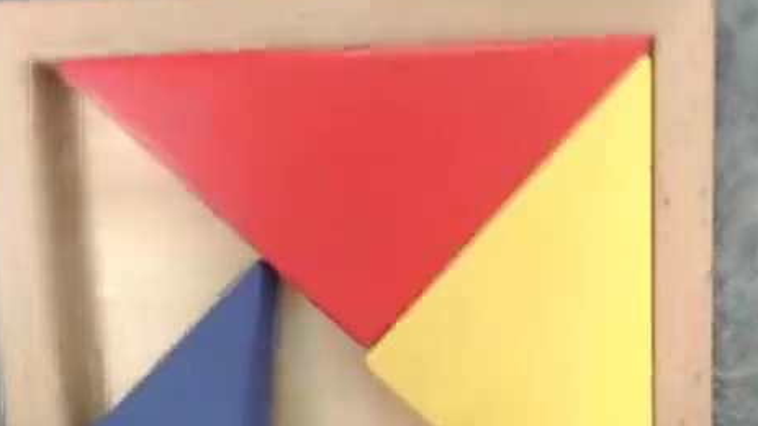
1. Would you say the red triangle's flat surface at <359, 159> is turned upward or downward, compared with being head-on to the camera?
up
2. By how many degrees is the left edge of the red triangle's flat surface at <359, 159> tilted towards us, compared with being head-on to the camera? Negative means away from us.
-8
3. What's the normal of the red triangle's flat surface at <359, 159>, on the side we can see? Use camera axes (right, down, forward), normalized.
(-0.11, -0.08, -0.99)
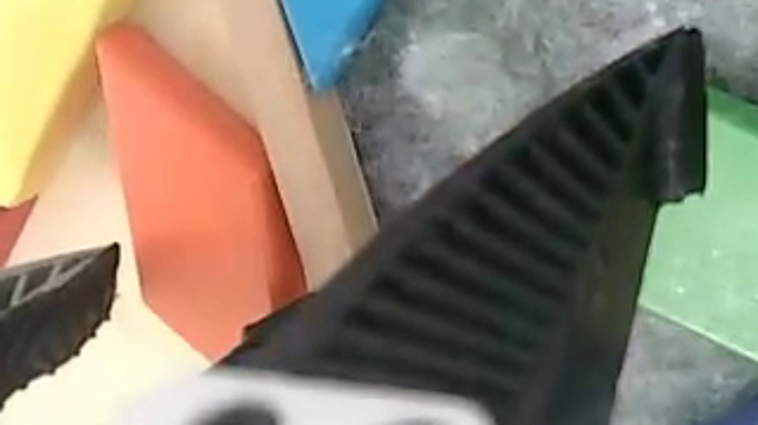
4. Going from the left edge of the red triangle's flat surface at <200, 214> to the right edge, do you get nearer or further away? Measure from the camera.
nearer
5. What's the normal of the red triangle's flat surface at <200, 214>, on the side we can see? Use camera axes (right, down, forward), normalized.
(-0.51, 0.41, -0.76)
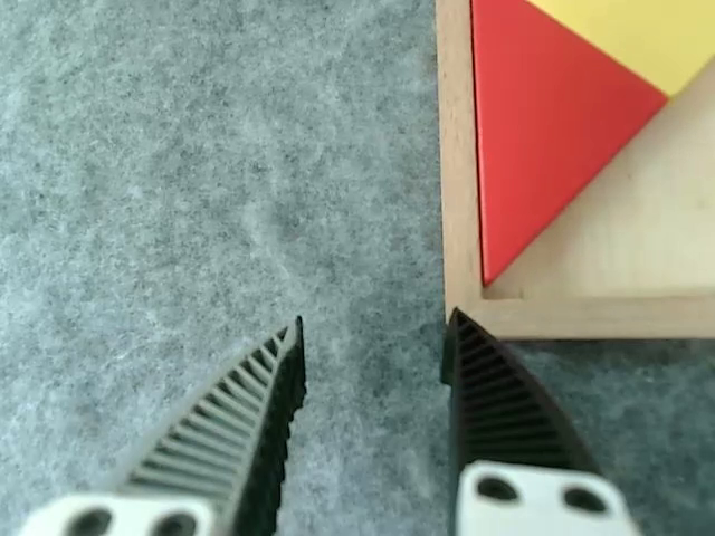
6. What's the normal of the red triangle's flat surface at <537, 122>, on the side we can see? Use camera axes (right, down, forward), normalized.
(-0.20, -0.18, -0.96)
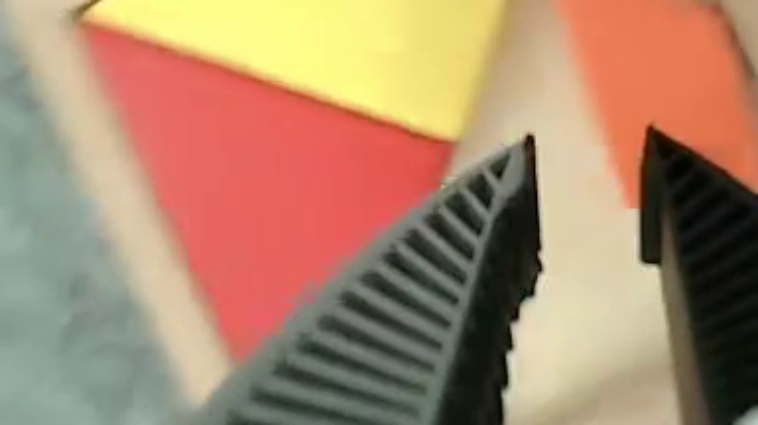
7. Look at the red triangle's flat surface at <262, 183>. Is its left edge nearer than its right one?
nope
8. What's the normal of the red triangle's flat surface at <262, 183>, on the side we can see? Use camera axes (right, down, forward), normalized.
(-0.34, 0.20, -0.92)
